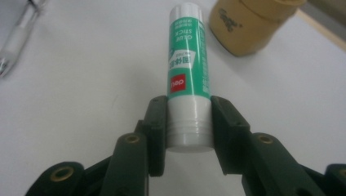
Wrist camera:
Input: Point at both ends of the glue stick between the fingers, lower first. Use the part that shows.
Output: [191, 152] and [185, 2]
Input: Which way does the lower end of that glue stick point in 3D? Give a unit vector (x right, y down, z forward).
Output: [0.00, 0.91, -0.41]
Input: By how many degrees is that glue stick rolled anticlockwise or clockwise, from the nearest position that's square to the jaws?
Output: 0°
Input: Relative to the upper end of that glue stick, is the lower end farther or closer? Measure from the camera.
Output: closer
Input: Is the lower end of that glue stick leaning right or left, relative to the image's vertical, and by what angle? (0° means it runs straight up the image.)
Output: right by 2°
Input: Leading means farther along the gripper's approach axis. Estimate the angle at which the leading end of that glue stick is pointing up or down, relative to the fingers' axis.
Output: up by 48°
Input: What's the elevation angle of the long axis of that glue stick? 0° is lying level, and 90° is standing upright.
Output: 6°
